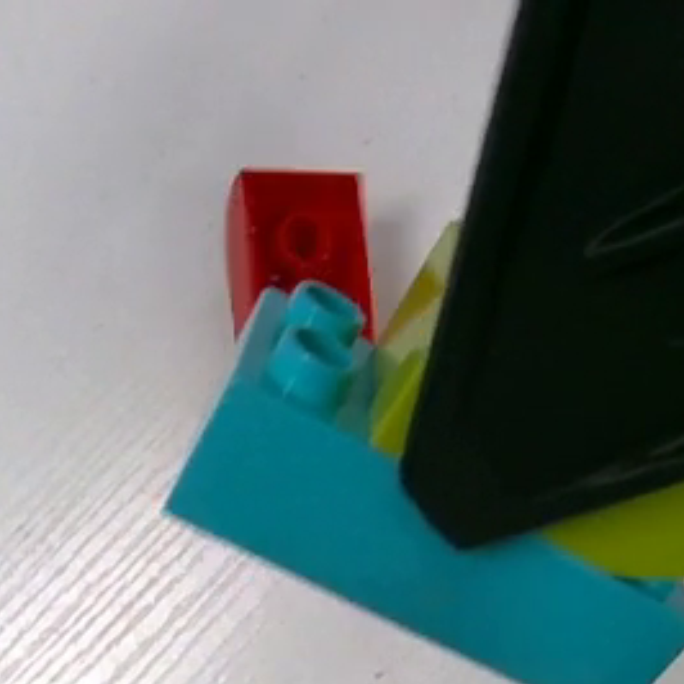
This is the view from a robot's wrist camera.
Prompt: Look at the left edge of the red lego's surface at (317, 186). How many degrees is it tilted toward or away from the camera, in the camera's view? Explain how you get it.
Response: Normal (right, down, forward): [0.06, -0.22, -0.97]
Result: toward the camera by 3°

